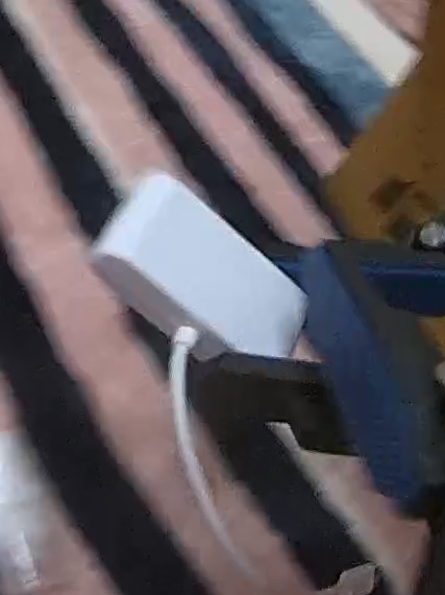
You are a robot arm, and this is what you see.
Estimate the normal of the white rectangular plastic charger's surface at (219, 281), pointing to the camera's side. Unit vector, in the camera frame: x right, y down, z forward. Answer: x=0.57, y=-0.14, z=-0.81
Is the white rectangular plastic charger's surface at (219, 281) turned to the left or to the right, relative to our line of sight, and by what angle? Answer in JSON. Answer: {"direction": "right", "degrees": 35}
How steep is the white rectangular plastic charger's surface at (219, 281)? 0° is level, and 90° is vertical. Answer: 21°
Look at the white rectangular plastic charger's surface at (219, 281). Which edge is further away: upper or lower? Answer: upper
